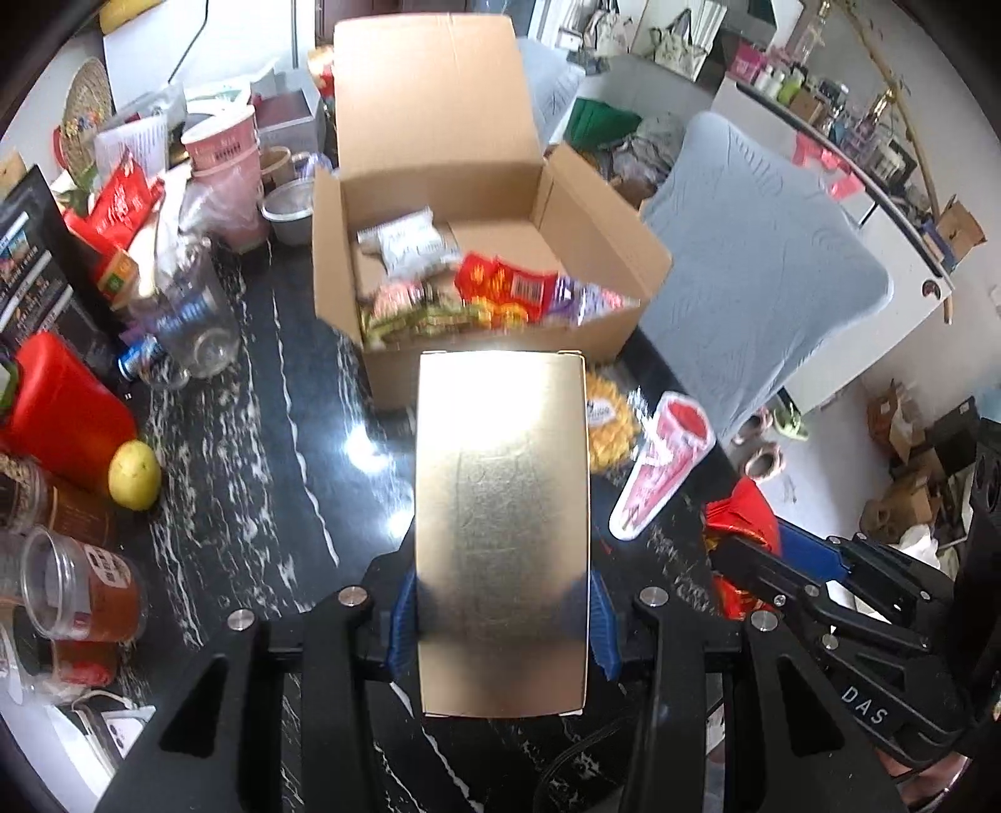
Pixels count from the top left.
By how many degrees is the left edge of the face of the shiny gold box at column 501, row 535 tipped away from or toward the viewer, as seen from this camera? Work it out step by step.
Normal (right, down, forward): (0.03, -0.22, -0.97)
Result: toward by 2 degrees
